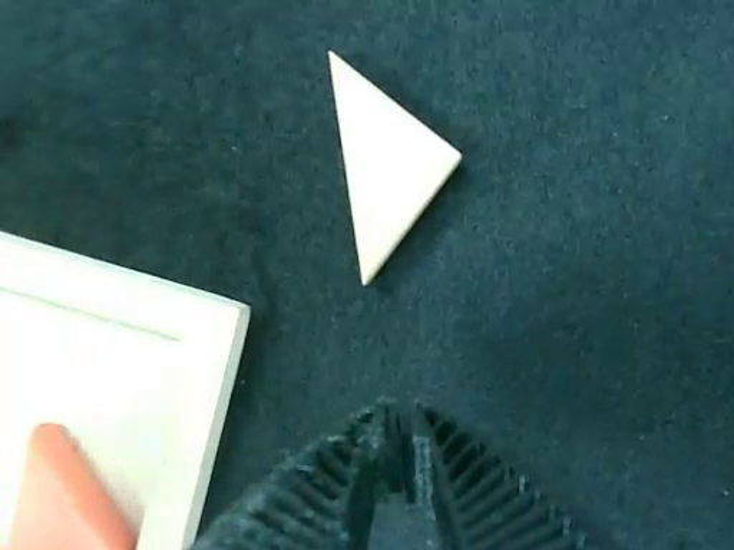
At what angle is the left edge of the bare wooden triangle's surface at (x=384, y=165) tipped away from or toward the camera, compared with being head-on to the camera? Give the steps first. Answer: Normal (right, down, forward): x=-0.15, y=0.05, z=-0.99
Result: Away from the camera by 7 degrees.
